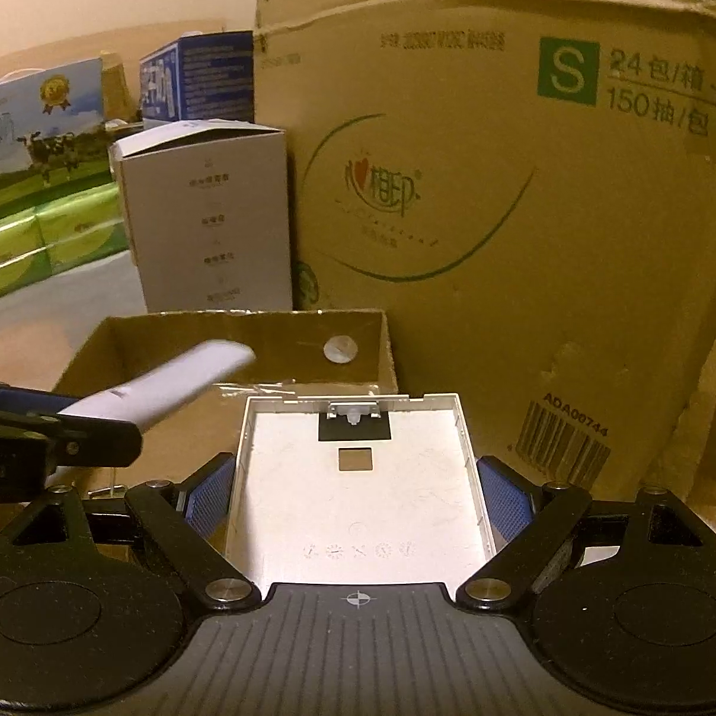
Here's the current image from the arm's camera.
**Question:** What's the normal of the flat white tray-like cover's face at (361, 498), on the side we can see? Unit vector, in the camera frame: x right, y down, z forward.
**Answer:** x=0.00, y=-0.73, z=-0.69

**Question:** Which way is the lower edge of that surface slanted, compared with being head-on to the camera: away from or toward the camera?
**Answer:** toward the camera

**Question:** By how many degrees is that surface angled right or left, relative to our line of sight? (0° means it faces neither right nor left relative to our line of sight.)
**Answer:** right by 1°

